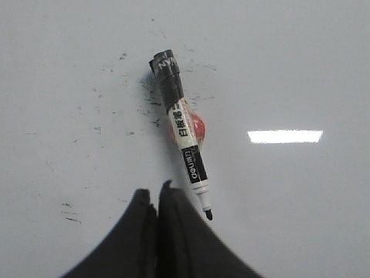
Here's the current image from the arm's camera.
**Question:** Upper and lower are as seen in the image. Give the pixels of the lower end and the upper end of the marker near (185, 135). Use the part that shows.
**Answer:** (211, 219) and (160, 52)

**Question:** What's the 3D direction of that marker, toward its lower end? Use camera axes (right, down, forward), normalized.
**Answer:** x=0.29, y=0.96, z=-0.06

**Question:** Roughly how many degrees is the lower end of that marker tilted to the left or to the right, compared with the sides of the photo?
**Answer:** Right by 17°.

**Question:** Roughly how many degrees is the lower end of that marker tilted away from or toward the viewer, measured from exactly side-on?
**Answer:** Toward by 4°.

